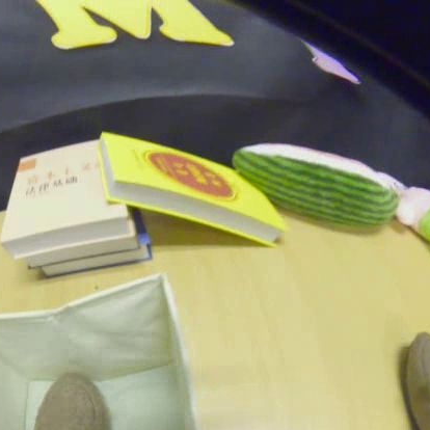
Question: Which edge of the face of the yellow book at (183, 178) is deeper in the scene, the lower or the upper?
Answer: Upper

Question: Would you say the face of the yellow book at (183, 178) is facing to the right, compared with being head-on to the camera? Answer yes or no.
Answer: Yes

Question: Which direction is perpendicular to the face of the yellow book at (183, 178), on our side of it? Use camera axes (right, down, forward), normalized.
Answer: [0.50, -0.73, -0.47]

